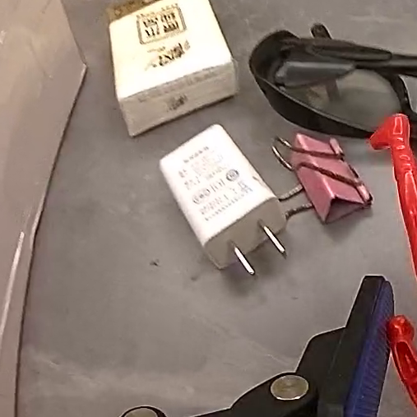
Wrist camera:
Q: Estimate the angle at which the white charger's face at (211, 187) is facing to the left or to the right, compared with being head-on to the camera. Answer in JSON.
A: {"direction": "left", "degrees": 21}
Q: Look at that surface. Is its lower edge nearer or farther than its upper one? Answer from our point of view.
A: nearer
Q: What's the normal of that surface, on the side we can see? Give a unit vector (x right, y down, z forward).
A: x=-0.32, y=-0.51, z=-0.80
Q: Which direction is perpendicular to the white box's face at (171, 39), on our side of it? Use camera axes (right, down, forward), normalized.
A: x=-0.21, y=-0.52, z=-0.83
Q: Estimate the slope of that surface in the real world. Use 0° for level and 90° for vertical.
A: 3 degrees
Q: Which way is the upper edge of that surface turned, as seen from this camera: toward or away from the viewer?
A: away
